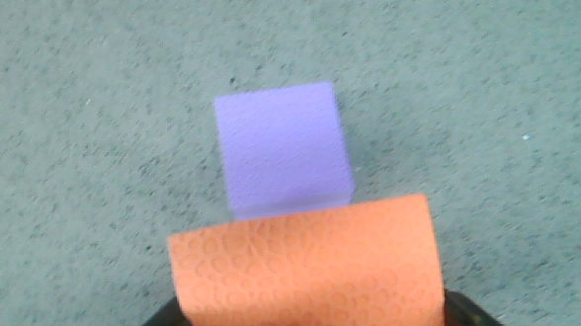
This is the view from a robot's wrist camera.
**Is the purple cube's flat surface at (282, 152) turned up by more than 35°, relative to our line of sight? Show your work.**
Normal (right, down, forward): x=-0.04, y=-0.37, z=-0.93
Result: Nope

